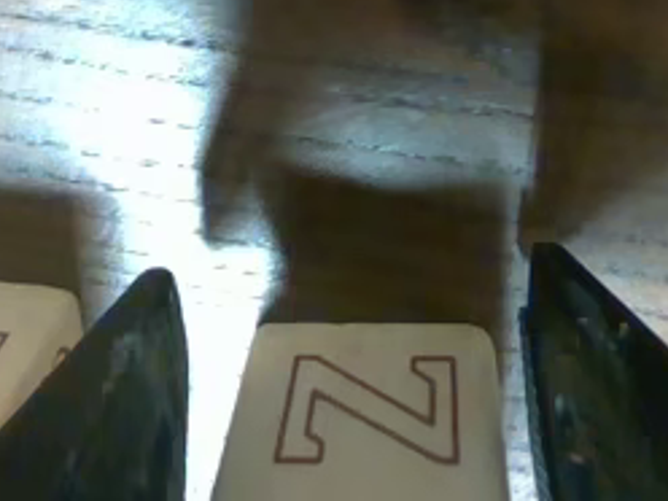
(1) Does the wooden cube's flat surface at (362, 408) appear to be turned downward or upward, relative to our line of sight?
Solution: upward
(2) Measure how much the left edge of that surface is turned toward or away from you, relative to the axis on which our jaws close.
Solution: away from me by 3 deg
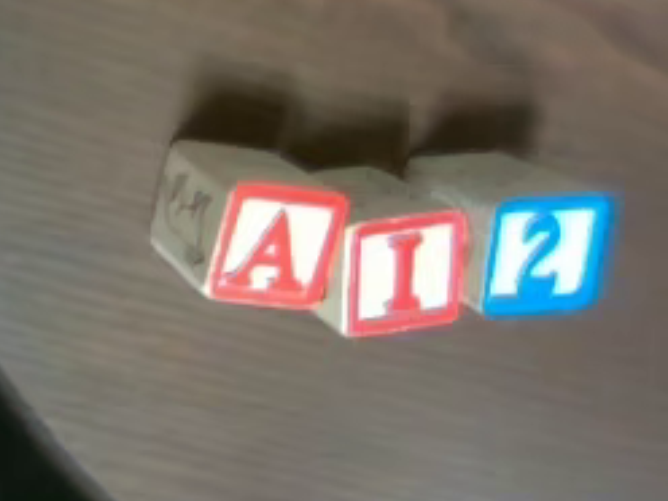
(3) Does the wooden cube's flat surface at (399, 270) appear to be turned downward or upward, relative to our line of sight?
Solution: downward
